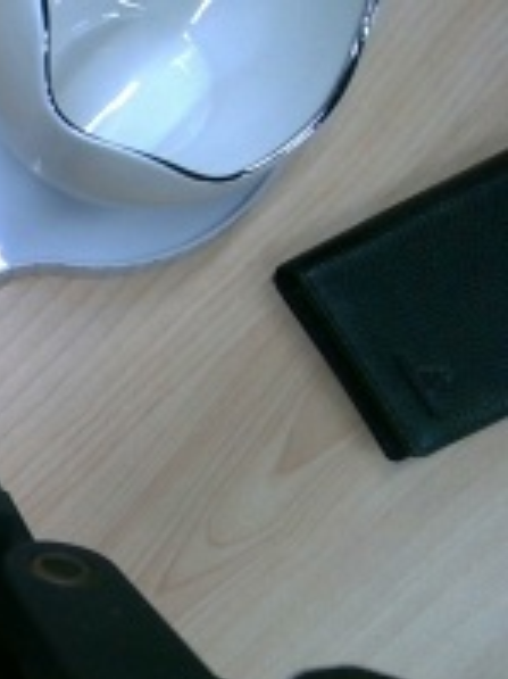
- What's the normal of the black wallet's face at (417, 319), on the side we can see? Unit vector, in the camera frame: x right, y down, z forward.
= [0.42, -0.16, -0.89]
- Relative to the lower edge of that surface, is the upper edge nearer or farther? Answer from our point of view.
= farther
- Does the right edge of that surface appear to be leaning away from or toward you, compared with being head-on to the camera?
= away
